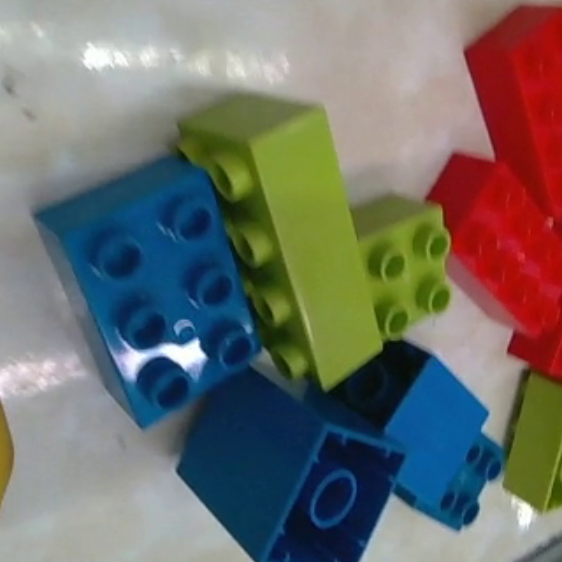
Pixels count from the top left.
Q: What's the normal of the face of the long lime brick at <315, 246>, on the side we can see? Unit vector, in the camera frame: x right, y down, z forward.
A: (0.54, 0.32, -0.78)
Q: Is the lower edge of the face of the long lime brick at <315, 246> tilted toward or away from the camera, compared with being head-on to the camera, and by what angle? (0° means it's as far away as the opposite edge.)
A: Away by 20°
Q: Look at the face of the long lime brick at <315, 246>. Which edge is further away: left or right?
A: Right
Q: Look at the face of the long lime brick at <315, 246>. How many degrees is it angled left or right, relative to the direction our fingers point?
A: Right by 37°
